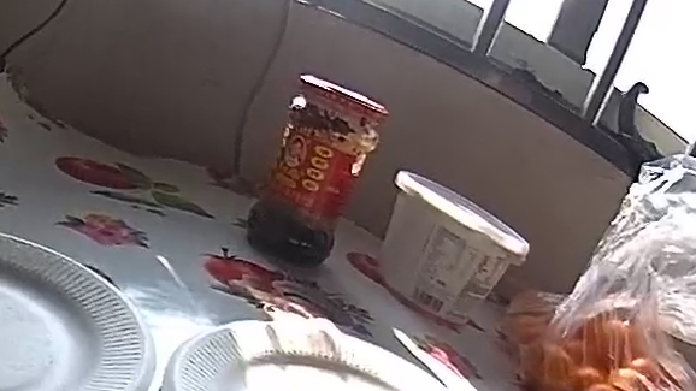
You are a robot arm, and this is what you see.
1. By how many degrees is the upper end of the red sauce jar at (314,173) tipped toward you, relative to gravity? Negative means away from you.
0
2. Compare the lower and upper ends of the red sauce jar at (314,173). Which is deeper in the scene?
The lower end.
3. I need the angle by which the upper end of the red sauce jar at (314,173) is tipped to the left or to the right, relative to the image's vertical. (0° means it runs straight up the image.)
22 deg to the right.
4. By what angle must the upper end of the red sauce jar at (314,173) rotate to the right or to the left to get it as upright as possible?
Turn it 1 deg to the left.
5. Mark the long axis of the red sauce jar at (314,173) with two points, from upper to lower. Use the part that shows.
(347,89) and (280,258)
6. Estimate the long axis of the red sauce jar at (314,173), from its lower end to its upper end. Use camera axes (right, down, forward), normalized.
x=0.40, y=-0.90, z=-0.18
